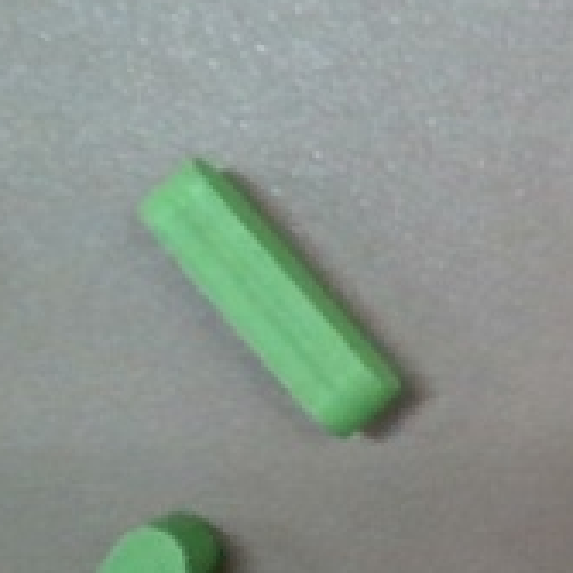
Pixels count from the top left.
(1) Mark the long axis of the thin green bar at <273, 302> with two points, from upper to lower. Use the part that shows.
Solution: <164, 180> and <375, 418>
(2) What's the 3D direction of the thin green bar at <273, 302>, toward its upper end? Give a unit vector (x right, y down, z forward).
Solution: [-0.63, -0.74, 0.24]
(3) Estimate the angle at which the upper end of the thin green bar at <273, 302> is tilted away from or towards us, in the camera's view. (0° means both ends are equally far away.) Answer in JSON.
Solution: {"direction": "away", "degrees": 14}
